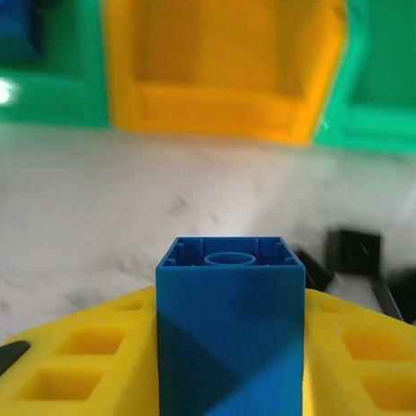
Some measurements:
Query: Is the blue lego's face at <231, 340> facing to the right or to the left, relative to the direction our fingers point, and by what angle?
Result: 2° right.
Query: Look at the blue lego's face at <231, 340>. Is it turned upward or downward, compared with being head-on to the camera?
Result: Down.
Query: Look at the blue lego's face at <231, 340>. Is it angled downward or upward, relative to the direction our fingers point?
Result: Up.
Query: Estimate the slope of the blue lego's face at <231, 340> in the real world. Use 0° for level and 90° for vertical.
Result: 17°.
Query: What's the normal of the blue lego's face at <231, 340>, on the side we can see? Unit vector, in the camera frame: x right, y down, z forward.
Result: x=-0.04, y=0.13, z=-0.99
